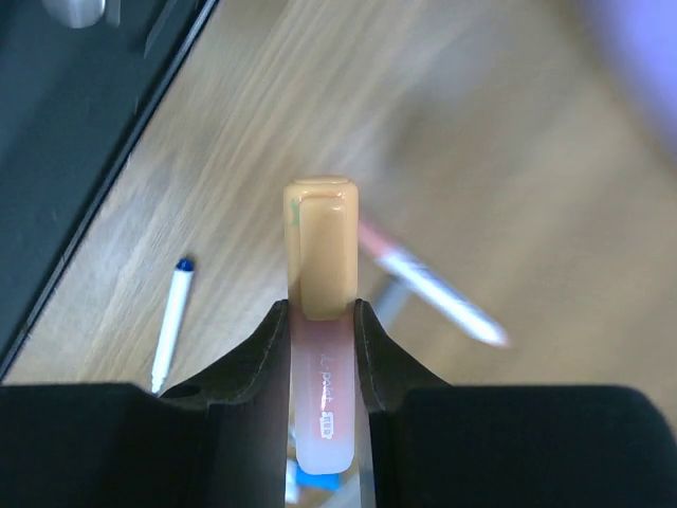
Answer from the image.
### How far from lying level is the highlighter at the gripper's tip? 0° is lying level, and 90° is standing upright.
1 deg

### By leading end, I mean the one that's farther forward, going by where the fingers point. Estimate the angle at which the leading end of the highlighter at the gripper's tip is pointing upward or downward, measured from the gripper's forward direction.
57 deg upward

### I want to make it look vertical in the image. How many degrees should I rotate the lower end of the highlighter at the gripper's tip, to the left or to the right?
turn it 1 deg to the left

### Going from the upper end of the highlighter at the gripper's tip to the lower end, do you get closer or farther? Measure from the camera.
farther

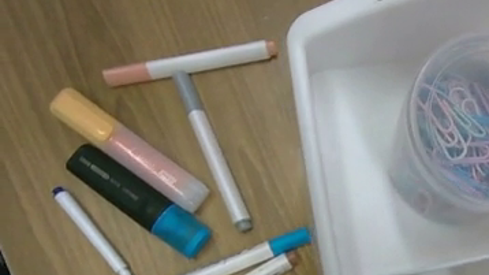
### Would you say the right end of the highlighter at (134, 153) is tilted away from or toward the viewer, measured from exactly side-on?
toward the viewer

